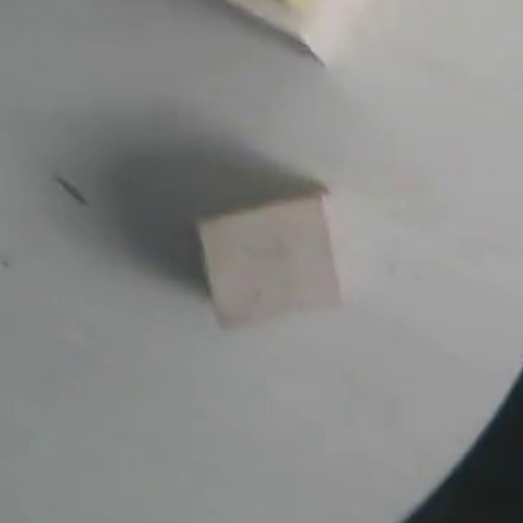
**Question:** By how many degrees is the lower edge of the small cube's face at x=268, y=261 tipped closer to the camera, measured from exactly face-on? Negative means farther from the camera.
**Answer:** -3

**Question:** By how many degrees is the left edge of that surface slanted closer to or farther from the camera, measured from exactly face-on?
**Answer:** farther from the camera by 9 degrees

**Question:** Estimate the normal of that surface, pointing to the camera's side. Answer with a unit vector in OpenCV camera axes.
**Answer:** x=-0.16, y=0.06, z=-0.98

